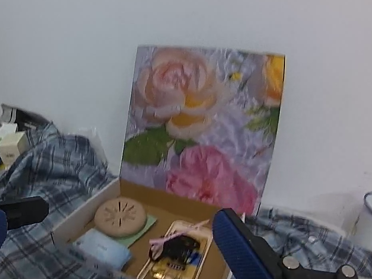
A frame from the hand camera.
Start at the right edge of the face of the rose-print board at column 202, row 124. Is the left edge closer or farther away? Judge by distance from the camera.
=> farther away
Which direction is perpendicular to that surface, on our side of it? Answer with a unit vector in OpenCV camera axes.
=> (-0.33, 0.04, -0.94)
